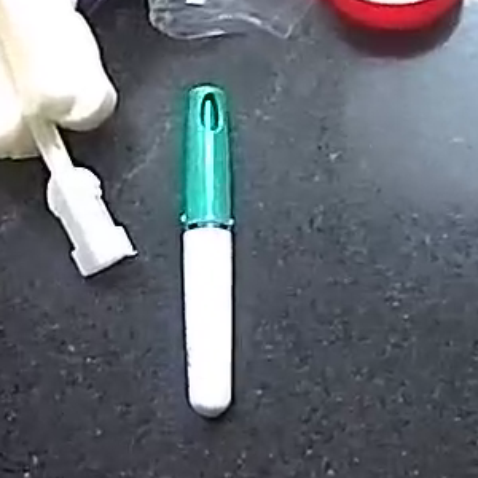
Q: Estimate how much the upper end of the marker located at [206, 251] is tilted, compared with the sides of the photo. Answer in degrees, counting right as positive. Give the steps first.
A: Ends: upper [206, 85]; lower [208, 416]
Result: -1
